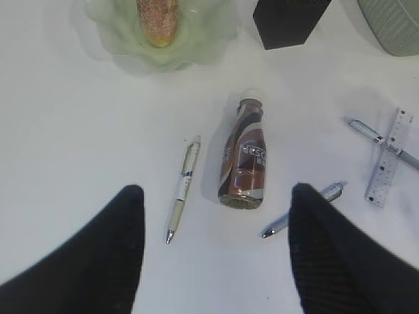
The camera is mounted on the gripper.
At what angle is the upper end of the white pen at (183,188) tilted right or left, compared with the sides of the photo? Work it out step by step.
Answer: Ends: upper (196,135); lower (168,244)
Result: 14° right
